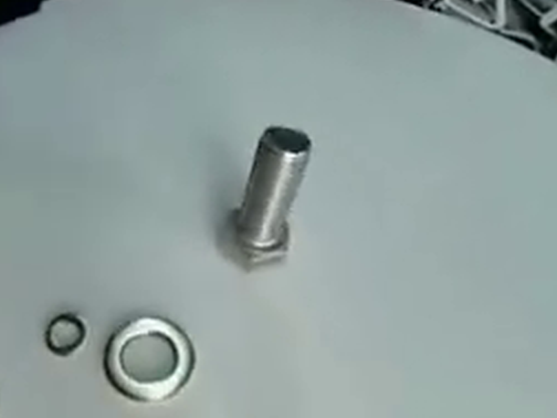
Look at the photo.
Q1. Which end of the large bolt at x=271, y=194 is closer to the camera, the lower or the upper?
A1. Upper

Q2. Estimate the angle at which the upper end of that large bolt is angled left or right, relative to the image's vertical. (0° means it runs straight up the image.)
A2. 15° right

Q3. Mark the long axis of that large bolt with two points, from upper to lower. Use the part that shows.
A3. x=289, y=128 and x=252, y=262

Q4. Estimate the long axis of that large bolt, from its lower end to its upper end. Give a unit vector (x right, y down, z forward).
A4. (0.21, -0.68, -0.70)

